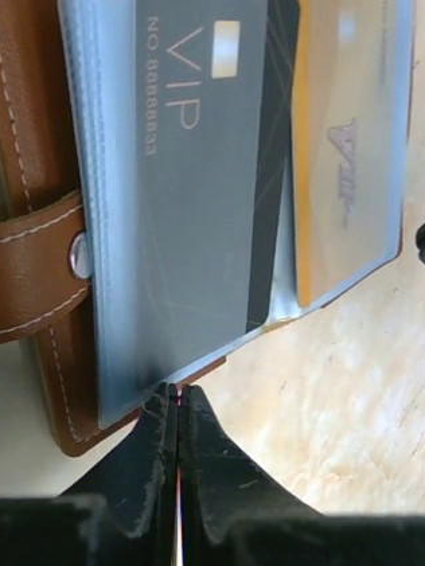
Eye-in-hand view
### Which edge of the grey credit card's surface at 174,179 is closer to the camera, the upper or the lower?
upper

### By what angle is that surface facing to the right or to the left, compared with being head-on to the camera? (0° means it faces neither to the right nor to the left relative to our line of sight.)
right by 47°

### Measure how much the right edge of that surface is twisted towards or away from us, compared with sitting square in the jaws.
away by 47°

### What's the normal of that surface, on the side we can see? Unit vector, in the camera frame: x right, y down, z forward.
(0.76, 0.30, -0.58)

